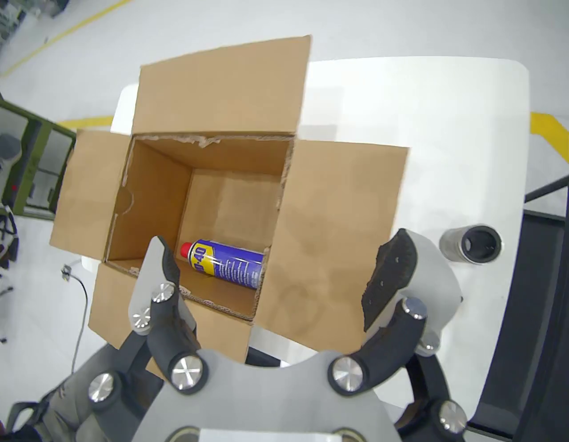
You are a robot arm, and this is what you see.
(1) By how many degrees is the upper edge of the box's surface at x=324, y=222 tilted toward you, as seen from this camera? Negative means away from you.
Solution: -5
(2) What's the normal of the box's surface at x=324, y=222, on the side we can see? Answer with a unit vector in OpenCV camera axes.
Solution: (-0.31, -0.09, -0.95)
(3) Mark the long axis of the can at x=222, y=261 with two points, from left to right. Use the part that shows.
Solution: x=181, y=247 and x=262, y=273
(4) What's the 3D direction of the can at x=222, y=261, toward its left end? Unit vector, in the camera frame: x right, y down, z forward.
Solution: (-0.92, -0.19, 0.35)
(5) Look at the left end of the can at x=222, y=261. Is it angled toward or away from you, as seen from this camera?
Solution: away
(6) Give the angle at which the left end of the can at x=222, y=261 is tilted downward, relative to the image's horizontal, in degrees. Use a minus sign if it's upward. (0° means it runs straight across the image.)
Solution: -18
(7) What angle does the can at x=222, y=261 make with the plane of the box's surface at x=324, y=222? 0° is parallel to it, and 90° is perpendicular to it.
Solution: 1°
